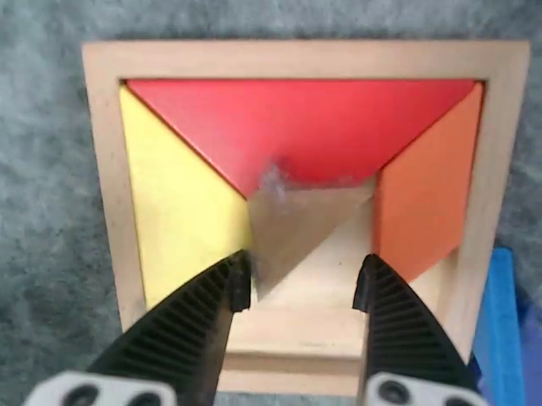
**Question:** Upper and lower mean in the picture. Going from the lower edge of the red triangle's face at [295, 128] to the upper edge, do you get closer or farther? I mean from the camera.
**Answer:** closer

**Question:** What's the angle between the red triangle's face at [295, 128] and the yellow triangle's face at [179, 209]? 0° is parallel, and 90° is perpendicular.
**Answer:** 2°

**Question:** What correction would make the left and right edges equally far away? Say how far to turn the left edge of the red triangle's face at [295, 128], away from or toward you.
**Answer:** turn it 3° toward me

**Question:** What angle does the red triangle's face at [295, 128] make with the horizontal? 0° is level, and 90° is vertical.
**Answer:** 3°

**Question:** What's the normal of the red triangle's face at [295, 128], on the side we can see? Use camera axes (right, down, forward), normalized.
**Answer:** x=-0.12, y=0.33, z=-0.94

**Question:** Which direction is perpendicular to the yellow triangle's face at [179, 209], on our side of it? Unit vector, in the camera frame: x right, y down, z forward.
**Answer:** x=-0.11, y=0.30, z=-0.95

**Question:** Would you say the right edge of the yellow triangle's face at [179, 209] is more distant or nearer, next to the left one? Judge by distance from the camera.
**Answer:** nearer

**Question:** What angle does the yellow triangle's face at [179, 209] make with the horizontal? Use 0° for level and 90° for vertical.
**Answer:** 3°

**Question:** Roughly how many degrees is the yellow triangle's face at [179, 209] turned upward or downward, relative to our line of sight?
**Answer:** 19° down

